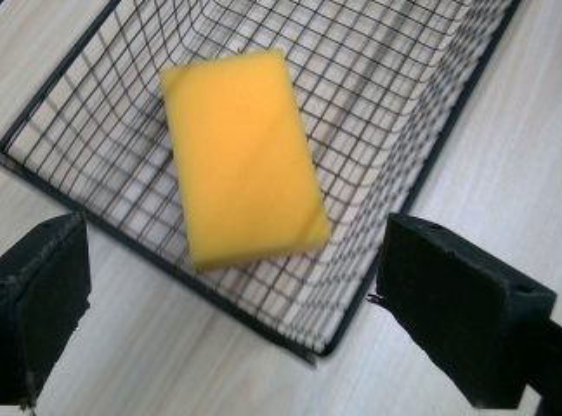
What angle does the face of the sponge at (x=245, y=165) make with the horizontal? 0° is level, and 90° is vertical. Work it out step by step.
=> Normal (right, down, forward): x=0.16, y=-0.24, z=-0.96
Up: x=0.16, y=-0.24, z=-0.96
Result: 0°
